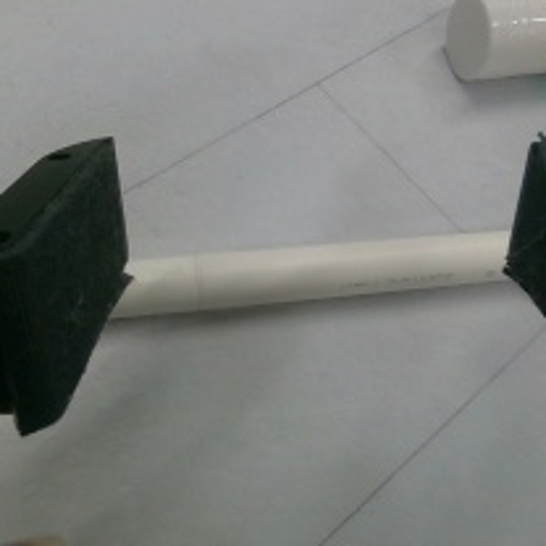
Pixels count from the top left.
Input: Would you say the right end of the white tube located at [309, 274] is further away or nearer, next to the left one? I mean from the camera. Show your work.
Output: Ends: right [511, 256]; left [112, 292]
Axis, left to right (right, down, forward): x=0.98, y=-0.09, z=0.15
Result: Further away.
